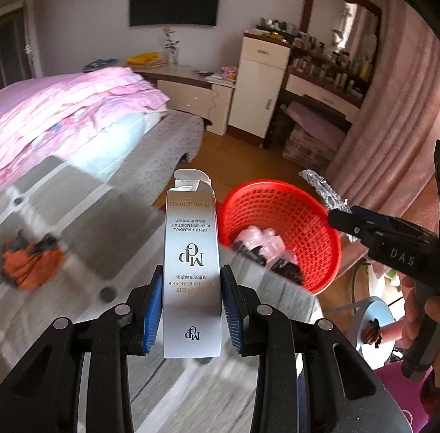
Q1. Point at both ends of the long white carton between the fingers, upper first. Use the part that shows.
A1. (191, 170) and (192, 358)

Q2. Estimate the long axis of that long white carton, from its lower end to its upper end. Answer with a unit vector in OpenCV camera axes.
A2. (-0.07, -0.86, 0.51)

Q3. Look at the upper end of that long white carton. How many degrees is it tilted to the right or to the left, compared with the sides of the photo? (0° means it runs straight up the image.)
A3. 0°

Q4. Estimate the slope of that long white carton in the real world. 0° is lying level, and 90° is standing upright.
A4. 7°

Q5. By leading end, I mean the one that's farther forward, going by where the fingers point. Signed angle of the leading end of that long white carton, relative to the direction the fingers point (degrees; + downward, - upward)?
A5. -45

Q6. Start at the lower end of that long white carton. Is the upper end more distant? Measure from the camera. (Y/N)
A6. Y

